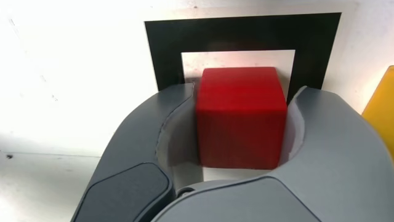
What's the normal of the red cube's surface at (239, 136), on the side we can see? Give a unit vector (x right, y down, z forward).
(-0.14, 0.49, -0.86)
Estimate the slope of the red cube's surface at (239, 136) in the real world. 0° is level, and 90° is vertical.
8 degrees
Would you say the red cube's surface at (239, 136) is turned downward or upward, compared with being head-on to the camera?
Downward
